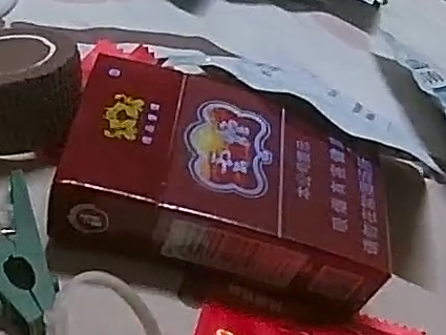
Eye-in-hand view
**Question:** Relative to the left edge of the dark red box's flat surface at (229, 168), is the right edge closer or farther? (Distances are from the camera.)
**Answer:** farther

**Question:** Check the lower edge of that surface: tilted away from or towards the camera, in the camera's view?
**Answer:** towards the camera

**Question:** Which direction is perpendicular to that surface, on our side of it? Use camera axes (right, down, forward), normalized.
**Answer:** x=0.31, y=-0.65, z=-0.69

